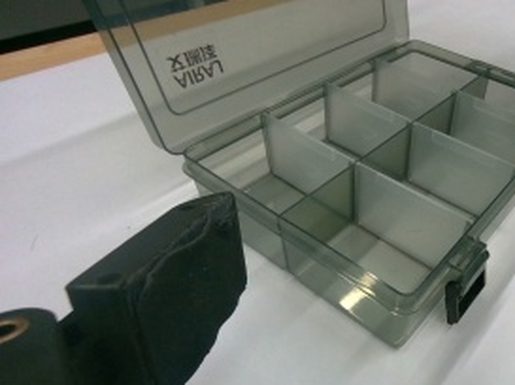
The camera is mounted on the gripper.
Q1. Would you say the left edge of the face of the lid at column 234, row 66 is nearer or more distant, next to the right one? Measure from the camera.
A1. Nearer.

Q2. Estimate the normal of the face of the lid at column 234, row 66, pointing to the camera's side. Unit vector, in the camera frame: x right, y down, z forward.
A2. (0.57, 0.24, -0.79)

